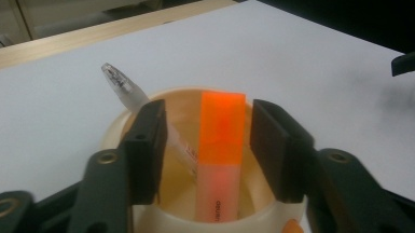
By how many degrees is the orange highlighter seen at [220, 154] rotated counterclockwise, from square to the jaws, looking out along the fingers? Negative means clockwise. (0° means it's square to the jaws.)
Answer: -3
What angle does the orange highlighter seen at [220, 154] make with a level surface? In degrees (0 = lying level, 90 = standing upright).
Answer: 50 degrees
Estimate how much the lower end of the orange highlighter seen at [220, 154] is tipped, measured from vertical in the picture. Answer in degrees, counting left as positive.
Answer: 3
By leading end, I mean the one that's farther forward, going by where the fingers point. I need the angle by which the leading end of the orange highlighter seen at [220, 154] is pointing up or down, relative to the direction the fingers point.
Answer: up by 75 degrees
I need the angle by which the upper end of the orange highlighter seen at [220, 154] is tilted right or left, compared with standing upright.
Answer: left by 18 degrees
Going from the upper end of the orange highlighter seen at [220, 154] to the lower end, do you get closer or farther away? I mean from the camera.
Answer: farther away
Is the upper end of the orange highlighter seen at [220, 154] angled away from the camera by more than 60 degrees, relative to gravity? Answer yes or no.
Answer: no
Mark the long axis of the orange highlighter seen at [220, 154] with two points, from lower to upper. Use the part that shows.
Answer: [216, 223] and [224, 92]
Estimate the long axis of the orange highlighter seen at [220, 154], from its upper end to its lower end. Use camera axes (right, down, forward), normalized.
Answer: x=-0.05, y=0.99, z=0.09
